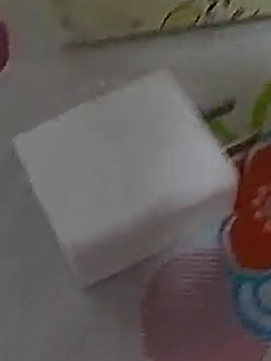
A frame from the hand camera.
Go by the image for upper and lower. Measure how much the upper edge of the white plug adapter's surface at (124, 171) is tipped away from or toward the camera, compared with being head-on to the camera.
27 degrees away
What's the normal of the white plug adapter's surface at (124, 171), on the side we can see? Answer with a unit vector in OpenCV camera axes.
[-0.03, -0.44, -0.90]
